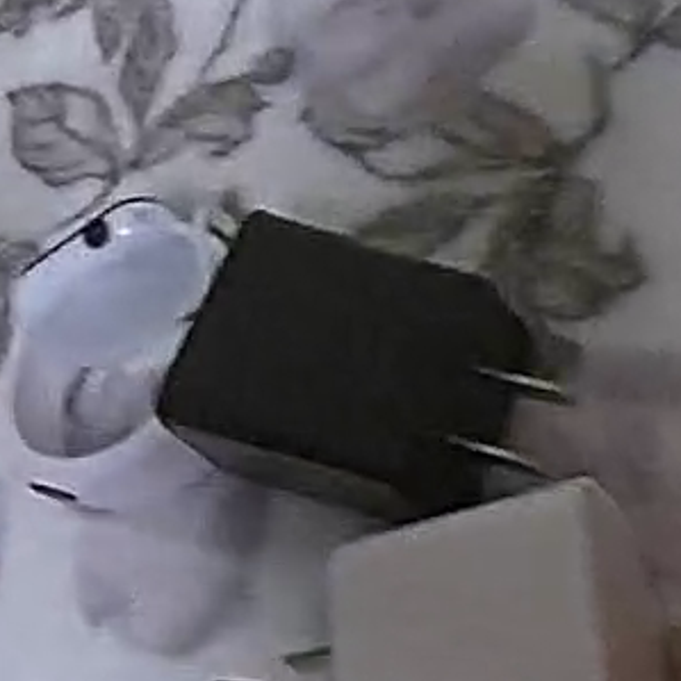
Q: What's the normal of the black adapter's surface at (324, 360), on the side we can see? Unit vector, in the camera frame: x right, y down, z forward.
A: (-0.41, -0.41, -0.81)
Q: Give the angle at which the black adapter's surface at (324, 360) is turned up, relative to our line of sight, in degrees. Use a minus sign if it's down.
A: 26
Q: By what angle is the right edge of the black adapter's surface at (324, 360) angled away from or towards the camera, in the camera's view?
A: towards the camera by 28 degrees
